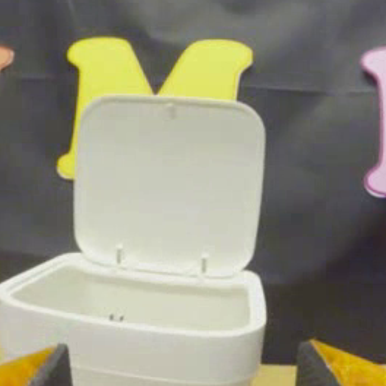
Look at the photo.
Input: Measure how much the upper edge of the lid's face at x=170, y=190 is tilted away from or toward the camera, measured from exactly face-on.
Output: toward the camera by 7 deg
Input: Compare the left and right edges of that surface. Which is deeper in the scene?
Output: the left edge
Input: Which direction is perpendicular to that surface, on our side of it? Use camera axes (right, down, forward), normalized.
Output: [-0.15, 0.13, -0.98]
